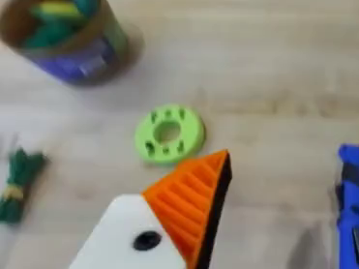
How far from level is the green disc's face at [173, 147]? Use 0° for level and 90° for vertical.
1 degree
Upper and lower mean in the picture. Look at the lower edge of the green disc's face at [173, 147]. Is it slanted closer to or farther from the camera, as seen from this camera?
closer
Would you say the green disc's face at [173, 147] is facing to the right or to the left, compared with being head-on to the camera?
left
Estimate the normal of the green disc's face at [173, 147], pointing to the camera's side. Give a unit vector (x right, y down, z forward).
x=-0.36, y=-0.44, z=-0.82
